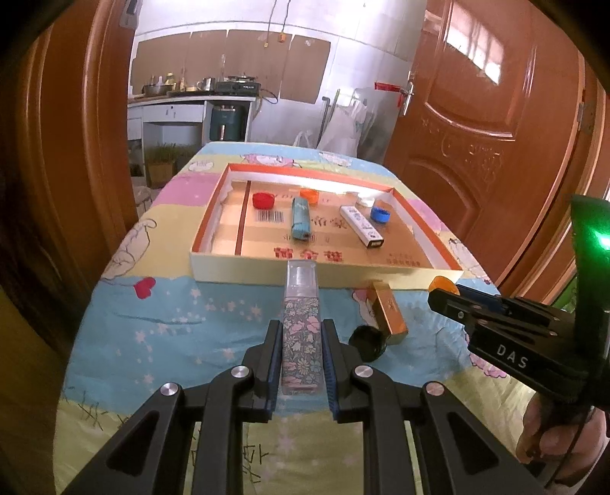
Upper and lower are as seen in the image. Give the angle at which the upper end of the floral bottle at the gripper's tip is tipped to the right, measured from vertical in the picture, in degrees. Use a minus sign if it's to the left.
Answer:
-1
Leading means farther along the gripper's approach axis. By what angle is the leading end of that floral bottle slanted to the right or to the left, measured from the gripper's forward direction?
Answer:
To the left by 1 degree.
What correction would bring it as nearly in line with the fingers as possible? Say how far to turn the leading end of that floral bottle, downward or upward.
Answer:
Turn it downward by 31 degrees.
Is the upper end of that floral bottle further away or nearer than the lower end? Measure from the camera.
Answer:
Further away.
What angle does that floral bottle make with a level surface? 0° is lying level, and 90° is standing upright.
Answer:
4 degrees.
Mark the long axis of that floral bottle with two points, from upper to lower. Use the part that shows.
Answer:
(300, 259) and (303, 398)
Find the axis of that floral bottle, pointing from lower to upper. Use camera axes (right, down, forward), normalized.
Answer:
(-0.03, -0.67, 0.74)
